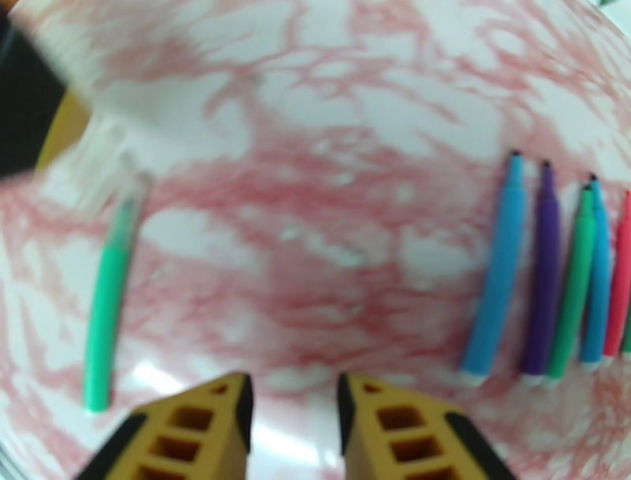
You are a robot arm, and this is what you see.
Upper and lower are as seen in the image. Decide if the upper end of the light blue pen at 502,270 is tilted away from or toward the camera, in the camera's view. Away
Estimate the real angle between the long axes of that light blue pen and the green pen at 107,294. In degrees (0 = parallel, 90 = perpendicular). 8°
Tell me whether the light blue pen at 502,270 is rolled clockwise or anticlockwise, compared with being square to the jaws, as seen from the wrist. Clockwise
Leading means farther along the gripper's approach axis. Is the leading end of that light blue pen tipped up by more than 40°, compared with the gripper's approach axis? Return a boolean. True
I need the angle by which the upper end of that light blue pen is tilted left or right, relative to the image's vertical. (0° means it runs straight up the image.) Right by 11°
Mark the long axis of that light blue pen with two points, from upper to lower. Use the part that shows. 516,151 and 468,385
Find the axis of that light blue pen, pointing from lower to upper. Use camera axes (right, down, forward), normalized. (0.30, -0.94, 0.14)
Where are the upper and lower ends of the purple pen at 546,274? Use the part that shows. 544,162 and 529,385
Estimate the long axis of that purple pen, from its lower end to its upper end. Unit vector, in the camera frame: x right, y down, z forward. (0.16, -0.98, 0.16)
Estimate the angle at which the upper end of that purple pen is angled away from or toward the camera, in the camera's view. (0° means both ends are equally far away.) Away by 7°
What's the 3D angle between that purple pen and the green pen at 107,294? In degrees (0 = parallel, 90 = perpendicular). 2°
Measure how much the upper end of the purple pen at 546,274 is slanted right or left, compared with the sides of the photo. Right by 4°
